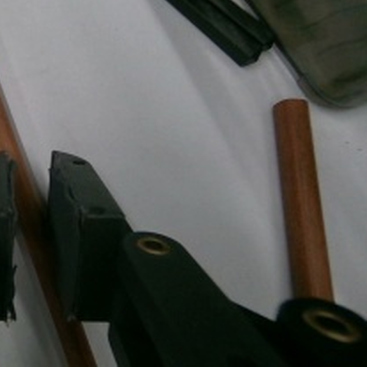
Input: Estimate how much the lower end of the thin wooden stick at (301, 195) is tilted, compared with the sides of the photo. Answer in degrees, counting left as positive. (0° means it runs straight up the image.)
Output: -7
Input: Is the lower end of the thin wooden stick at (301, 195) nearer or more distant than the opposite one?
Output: nearer
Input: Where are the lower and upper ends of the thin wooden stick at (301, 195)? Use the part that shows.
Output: (315, 299) and (289, 99)
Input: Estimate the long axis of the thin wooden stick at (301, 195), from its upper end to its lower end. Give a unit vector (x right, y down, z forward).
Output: (0.01, 0.97, -0.24)
